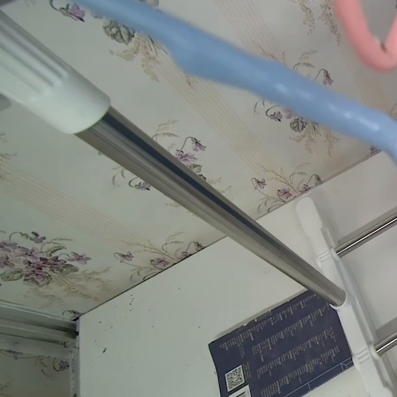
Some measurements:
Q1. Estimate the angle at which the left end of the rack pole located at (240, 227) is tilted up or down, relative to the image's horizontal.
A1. up by 36°

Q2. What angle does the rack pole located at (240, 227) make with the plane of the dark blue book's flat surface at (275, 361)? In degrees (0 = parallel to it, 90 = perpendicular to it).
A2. 86°

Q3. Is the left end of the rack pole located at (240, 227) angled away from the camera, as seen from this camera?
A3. no

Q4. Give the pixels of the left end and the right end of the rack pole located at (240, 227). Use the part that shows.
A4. (94, 119) and (343, 302)

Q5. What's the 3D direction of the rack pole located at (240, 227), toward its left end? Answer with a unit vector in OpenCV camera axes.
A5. [-0.63, -0.54, -0.56]

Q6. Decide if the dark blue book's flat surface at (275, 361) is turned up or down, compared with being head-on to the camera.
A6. up

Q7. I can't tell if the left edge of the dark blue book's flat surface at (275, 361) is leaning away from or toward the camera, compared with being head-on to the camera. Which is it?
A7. away from the camera

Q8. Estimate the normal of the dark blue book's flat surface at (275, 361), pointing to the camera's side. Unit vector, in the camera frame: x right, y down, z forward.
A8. [-0.63, -0.49, -0.60]

